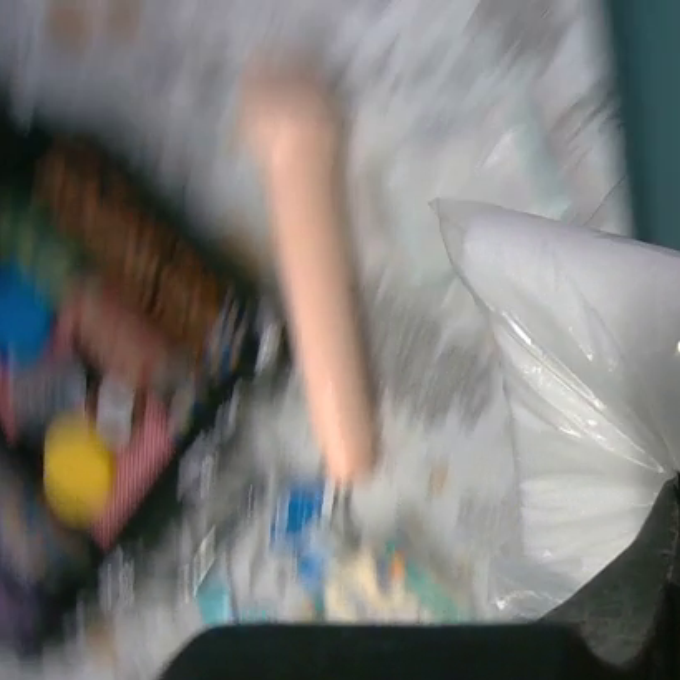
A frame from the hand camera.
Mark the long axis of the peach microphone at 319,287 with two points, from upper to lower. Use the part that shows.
282,71 and 352,482
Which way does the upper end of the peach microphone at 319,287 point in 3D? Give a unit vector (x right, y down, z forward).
(-0.13, -0.99, 0.00)
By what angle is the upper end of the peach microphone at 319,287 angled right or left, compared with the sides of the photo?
10° left
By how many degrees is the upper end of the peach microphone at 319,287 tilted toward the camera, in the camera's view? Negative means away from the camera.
-4
